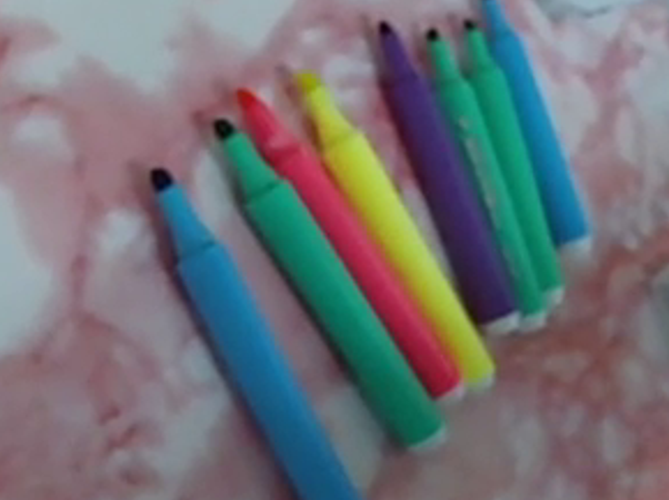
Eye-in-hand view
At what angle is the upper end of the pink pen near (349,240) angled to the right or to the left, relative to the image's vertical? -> 35° left
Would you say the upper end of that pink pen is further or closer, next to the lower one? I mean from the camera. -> closer
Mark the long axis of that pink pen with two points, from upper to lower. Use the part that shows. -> (243,88) and (456,394)
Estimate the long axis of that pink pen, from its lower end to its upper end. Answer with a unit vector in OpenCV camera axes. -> (-0.56, -0.80, -0.23)
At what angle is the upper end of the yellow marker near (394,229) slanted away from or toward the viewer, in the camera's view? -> 8° toward
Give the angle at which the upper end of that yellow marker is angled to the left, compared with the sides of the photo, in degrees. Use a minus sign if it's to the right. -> 31
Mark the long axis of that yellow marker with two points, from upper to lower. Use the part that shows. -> (299,75) and (487,385)
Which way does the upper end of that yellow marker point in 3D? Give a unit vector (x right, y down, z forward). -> (-0.52, -0.84, -0.12)
